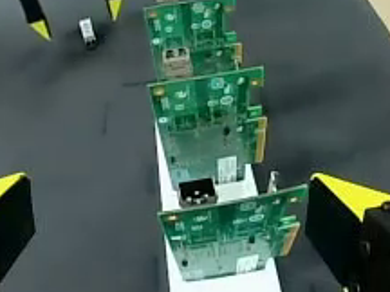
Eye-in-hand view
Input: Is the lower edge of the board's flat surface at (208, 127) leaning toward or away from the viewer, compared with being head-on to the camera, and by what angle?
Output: 53 degrees away from the viewer
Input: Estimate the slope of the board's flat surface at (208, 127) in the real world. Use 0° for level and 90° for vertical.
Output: 89 degrees
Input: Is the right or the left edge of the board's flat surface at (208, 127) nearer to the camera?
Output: the left edge
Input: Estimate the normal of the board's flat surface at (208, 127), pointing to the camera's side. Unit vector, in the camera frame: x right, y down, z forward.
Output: (0.16, 0.81, -0.56)
